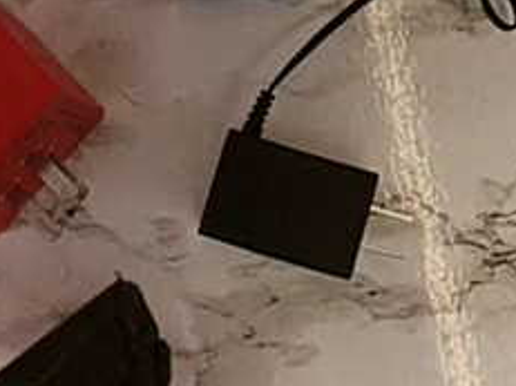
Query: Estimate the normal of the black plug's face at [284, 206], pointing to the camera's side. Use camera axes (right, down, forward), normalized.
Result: [-0.03, -0.01, -1.00]
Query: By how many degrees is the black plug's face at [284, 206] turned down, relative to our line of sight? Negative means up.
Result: 1
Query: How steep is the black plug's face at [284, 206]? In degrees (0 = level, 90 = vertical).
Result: 1 degree
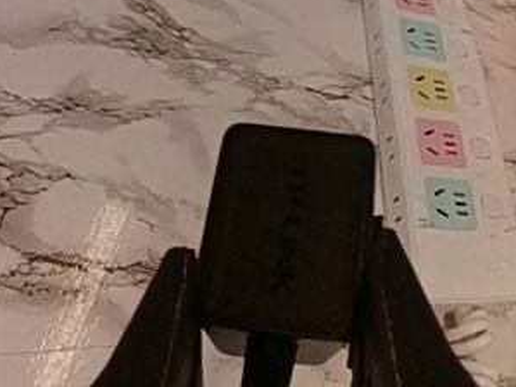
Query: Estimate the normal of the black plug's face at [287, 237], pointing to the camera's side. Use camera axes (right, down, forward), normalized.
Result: [-0.06, -0.35, -0.94]
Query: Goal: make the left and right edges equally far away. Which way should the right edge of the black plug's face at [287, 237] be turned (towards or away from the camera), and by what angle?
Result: Turn it 1 degree away from the camera
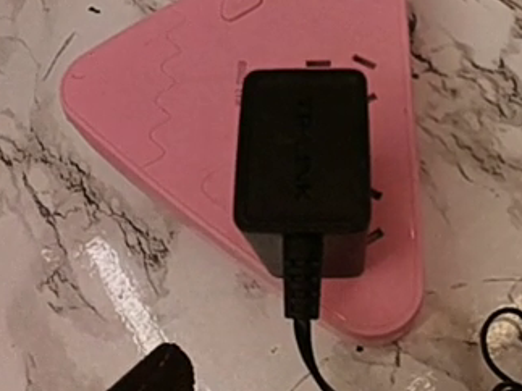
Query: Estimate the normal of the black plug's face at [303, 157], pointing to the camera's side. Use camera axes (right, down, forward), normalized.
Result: [-0.16, -0.33, -0.93]
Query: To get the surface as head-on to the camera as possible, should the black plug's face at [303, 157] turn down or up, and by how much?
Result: Turn it 23 degrees down
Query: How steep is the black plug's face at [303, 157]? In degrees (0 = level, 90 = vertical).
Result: 10 degrees
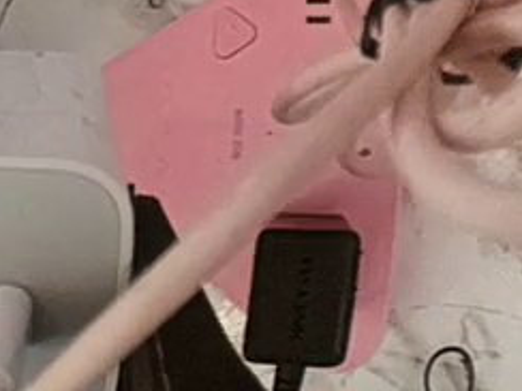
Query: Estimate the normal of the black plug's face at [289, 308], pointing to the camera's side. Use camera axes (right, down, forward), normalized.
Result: [-0.08, 0.03, -1.00]
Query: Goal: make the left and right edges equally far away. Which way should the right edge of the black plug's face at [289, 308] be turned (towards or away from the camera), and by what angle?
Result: Turn it 2 degrees away from the camera
